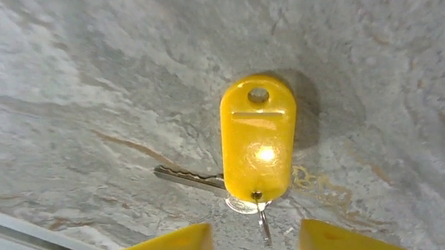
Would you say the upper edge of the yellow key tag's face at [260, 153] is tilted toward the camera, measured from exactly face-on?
yes

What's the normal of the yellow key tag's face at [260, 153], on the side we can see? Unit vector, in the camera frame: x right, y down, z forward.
[-0.09, 0.56, -0.82]

